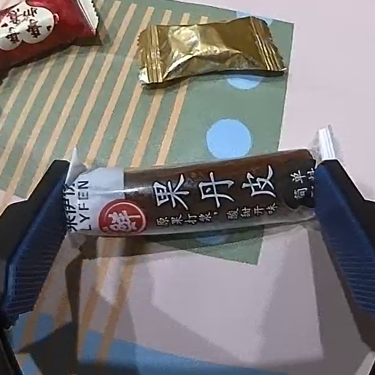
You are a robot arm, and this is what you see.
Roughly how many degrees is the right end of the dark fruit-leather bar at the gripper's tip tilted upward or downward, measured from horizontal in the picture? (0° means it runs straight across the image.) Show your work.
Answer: Ends: right column 320, row 182; left column 66, row 207
Result: up by 6°
